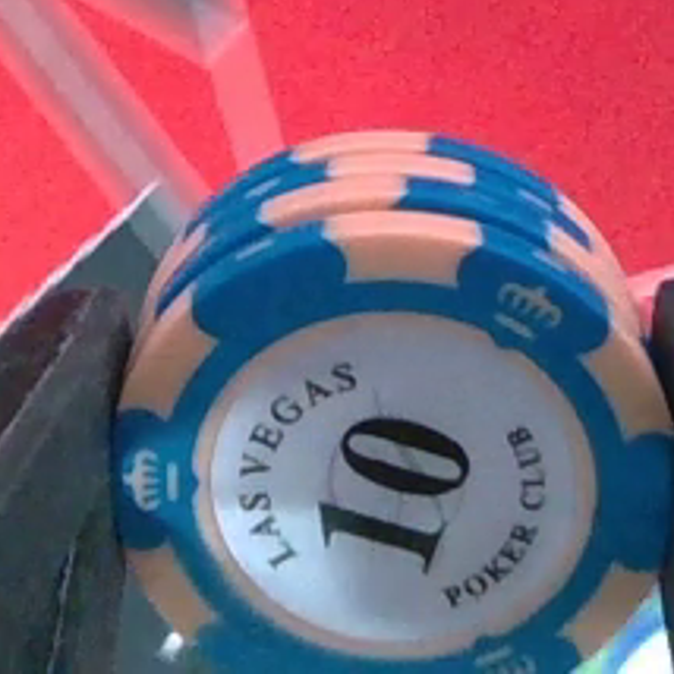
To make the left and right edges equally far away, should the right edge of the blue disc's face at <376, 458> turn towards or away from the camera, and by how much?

turn it away from the camera by 1°

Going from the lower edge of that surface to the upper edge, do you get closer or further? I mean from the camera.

closer

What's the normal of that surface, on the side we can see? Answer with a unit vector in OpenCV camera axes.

x=-0.04, y=0.46, z=-0.88

